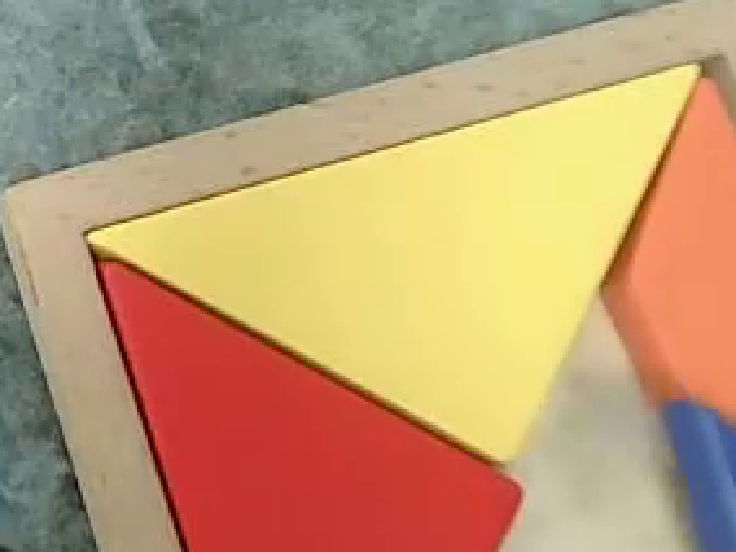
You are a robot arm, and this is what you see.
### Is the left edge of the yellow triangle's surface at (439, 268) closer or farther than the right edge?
closer

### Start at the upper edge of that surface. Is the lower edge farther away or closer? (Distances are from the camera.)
closer

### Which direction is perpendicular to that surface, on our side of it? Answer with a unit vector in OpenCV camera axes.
[0.35, -0.23, -0.91]

